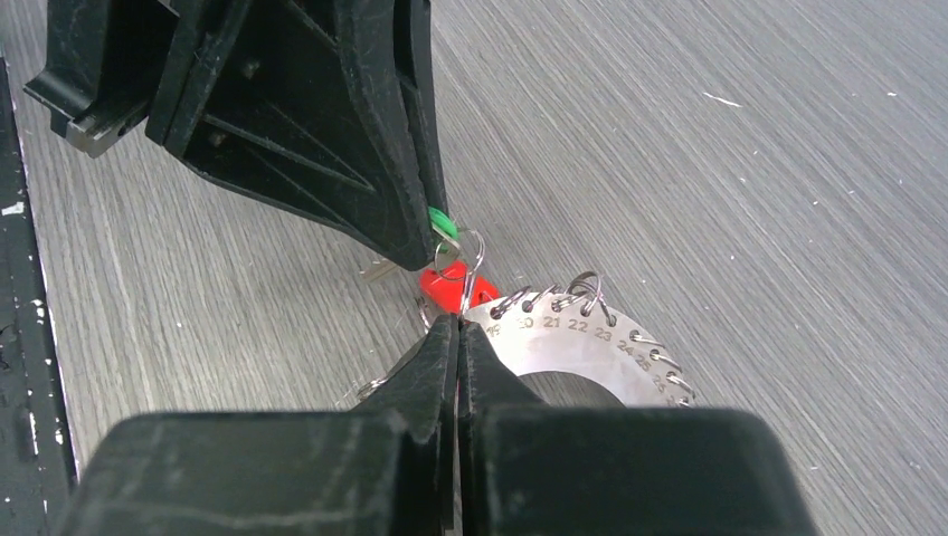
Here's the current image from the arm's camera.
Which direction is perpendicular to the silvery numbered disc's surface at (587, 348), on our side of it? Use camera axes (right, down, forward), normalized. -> [0.25, -0.01, -0.97]
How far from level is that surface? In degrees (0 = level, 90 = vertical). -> 27°
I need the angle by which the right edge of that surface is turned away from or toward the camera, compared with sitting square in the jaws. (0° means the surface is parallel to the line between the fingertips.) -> 14° away
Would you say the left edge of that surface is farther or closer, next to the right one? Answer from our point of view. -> Closer
